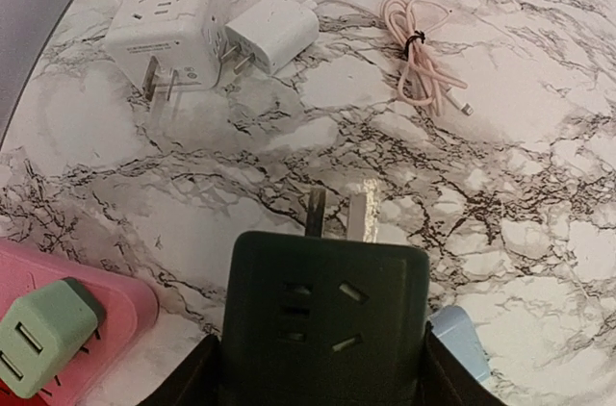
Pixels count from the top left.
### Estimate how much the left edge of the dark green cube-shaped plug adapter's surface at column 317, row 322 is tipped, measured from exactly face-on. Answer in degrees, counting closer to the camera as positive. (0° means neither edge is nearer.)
-4

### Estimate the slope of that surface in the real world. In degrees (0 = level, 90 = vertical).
6°

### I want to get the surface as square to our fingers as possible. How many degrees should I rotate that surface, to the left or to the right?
turn it right by 5°

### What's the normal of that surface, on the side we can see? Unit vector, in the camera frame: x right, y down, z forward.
x=-0.10, y=-0.28, z=-0.96

